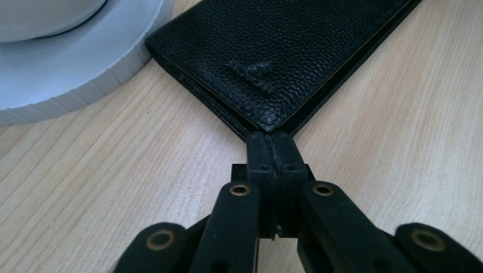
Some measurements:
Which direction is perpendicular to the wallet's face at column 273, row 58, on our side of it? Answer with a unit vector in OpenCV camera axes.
x=0.01, y=-0.39, z=-0.92
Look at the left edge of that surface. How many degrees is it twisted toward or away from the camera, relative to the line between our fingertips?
0°.
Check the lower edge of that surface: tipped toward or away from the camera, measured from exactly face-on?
Toward.
